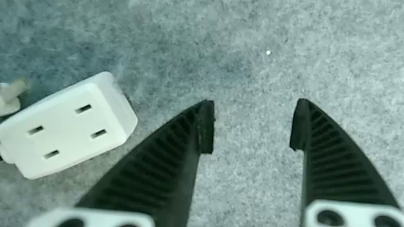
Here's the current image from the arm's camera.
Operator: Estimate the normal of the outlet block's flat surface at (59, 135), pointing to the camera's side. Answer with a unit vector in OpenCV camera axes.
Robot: x=-0.07, y=0.38, z=-0.92
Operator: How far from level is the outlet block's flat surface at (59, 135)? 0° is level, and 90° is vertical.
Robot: 1 degree
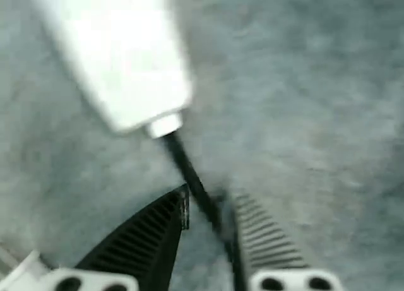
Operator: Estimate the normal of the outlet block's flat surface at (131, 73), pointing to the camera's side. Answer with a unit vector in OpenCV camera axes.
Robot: x=0.00, y=0.34, z=-0.94
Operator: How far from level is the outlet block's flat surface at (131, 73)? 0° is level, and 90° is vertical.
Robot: 4 degrees
